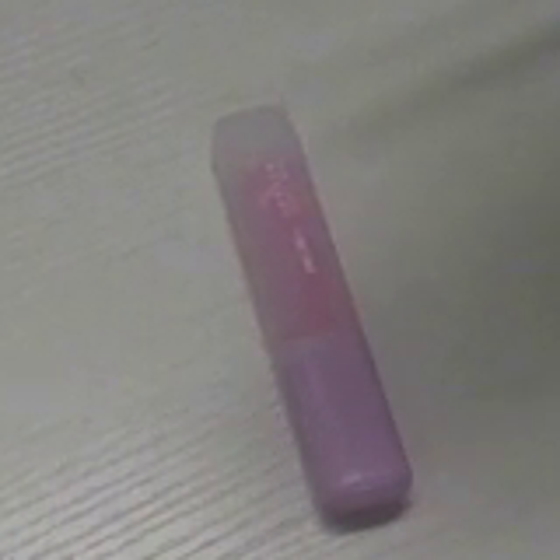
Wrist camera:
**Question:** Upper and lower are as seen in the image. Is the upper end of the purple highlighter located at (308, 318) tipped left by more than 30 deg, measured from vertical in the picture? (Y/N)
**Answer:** N

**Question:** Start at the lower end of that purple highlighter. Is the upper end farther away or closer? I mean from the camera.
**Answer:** Farther away.

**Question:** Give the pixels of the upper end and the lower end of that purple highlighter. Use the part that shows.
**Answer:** (243, 111) and (372, 521)

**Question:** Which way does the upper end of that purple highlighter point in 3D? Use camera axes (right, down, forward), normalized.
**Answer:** (-0.27, -0.85, 0.46)

